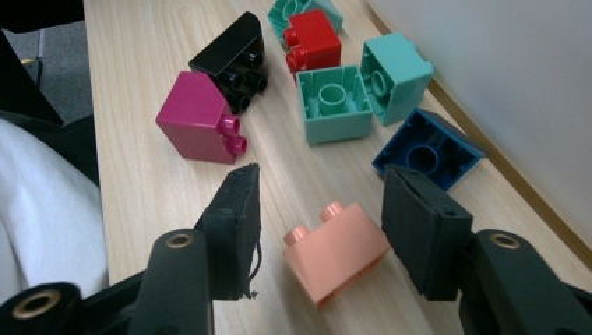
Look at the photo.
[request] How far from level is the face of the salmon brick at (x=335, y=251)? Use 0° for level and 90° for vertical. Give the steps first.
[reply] Normal (right, down, forward): (-0.06, -0.49, -0.87)
Up: (-0.07, -0.49, -0.87)
Result: 1 deg
